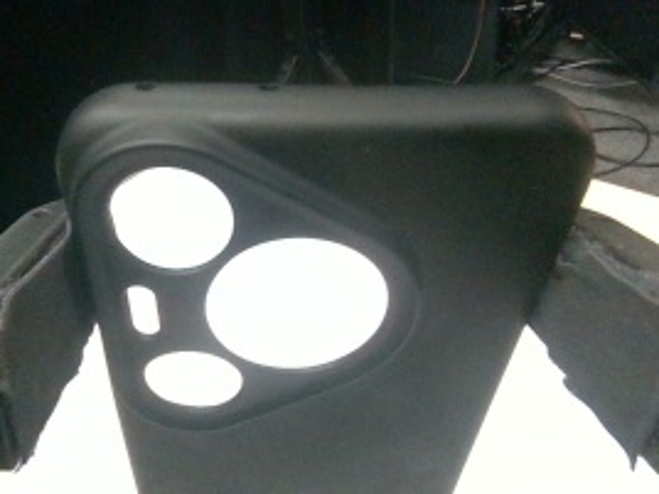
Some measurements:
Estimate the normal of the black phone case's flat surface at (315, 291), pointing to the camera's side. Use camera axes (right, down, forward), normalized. [0.14, 0.53, -0.84]
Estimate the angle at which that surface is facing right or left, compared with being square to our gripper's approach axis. 1 deg right
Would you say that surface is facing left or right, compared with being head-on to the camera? right
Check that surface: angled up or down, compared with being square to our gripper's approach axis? down
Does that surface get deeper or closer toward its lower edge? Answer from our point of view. deeper
